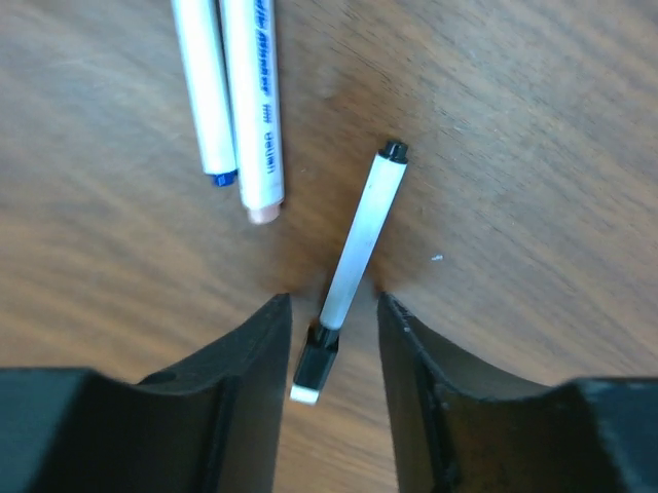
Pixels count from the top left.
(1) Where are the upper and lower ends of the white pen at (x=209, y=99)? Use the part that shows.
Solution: (x=191, y=0) and (x=224, y=185)
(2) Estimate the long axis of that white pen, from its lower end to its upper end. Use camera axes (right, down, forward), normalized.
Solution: (-0.04, -0.88, -0.47)
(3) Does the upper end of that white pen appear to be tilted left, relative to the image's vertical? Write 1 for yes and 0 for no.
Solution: 1
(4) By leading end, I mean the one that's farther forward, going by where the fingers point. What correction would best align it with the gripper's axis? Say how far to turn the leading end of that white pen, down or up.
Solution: turn it 69 degrees down
